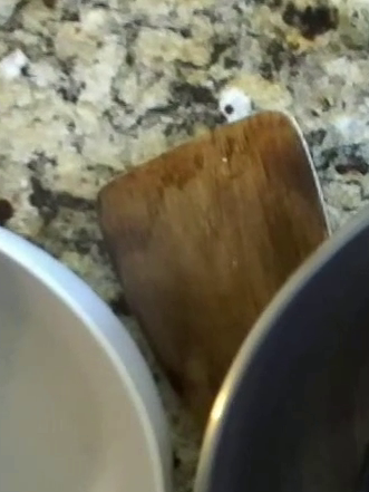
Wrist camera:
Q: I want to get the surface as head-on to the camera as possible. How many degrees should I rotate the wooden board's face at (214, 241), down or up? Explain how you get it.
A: Normal (right, down, forward): (-0.22, 0.24, -0.95)
Result: Turn it 14 degrees up.
